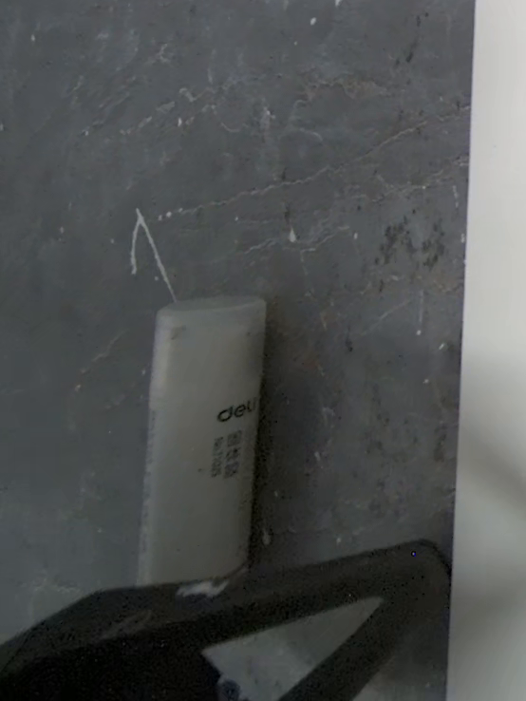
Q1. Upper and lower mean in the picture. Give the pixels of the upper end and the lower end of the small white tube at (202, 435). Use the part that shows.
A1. (218, 297) and (185, 587)

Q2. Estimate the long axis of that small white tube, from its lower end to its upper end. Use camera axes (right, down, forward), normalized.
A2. [0.00, -0.98, -0.22]

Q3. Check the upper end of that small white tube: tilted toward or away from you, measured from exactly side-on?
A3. Toward me

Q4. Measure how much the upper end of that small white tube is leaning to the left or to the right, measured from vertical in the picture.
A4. 7° to the right

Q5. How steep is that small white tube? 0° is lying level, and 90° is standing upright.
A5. 1°

